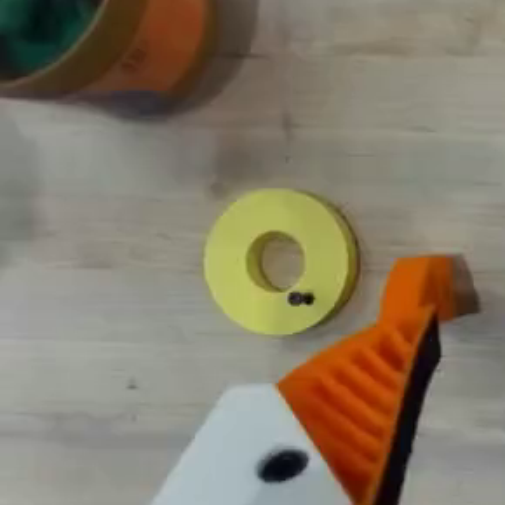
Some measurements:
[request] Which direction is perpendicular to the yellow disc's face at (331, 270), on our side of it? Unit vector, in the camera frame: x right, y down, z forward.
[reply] (-0.50, -0.01, -0.87)
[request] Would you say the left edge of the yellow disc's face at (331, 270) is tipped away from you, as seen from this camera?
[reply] Yep.
